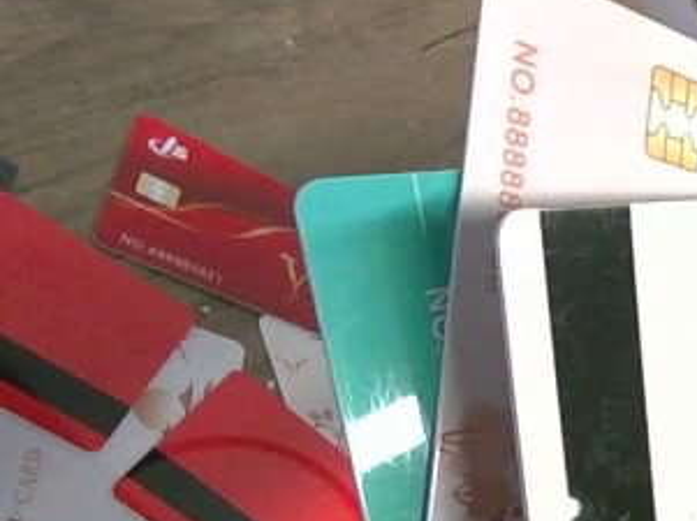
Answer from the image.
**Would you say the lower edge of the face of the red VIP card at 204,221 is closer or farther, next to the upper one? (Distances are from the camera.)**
closer

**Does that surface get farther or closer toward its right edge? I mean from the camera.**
farther

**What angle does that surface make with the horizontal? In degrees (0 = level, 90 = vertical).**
1 deg

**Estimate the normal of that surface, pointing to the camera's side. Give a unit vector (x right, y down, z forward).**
(0.50, -0.52, -0.69)

